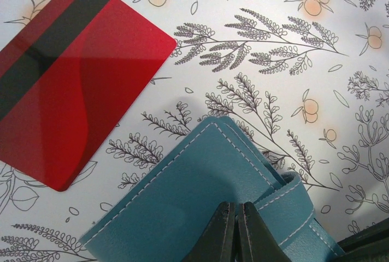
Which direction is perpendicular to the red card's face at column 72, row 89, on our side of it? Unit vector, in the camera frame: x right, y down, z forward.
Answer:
(0.10, -0.08, -0.99)
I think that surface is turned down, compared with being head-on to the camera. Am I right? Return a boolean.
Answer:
false
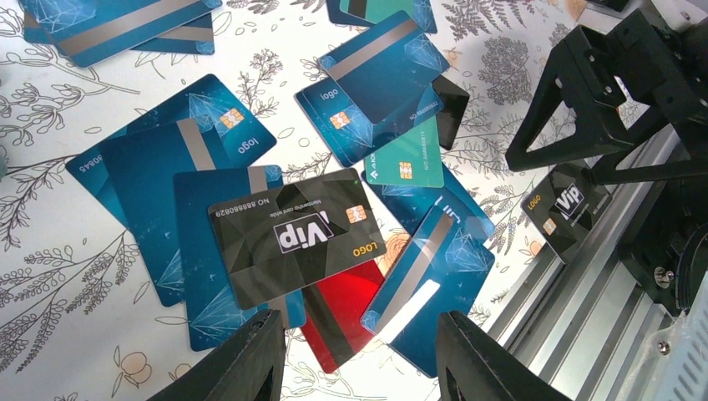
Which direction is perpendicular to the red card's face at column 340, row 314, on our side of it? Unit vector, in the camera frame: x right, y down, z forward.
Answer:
(0.35, -0.24, -0.91)
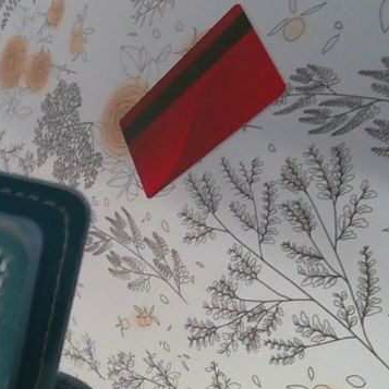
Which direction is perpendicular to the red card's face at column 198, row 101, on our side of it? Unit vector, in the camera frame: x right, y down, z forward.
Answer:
(-0.59, -0.16, -0.79)
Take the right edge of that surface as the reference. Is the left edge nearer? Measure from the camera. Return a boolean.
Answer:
false
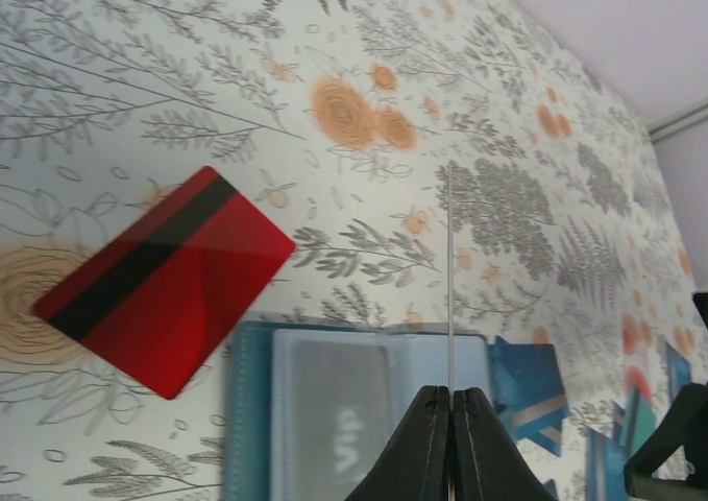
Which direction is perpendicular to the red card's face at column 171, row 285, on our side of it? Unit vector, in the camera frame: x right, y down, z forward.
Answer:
(0.56, -0.31, -0.77)
